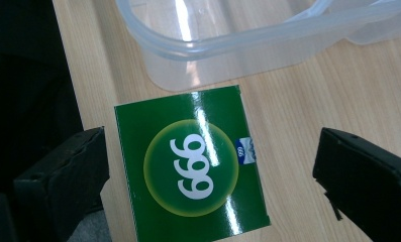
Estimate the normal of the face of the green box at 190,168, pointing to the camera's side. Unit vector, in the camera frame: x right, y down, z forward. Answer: x=0.15, y=-0.12, z=-0.98
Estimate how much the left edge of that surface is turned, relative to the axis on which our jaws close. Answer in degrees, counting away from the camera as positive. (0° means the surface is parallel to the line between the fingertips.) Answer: -6
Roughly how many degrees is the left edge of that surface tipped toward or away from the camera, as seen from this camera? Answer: Toward by 6 degrees.
